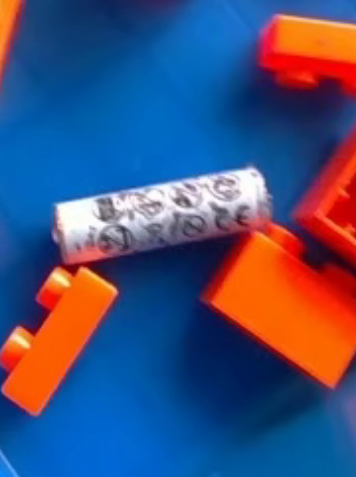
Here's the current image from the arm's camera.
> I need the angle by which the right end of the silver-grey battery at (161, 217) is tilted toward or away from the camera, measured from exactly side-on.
6° away from the camera
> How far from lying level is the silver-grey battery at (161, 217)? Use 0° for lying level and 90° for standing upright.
0°
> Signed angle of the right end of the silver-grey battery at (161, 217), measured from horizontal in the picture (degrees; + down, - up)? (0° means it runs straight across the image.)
-12
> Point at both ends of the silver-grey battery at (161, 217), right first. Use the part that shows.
(269, 194) and (54, 239)
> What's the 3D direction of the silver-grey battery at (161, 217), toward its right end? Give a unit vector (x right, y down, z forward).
x=0.97, y=-0.21, z=0.12
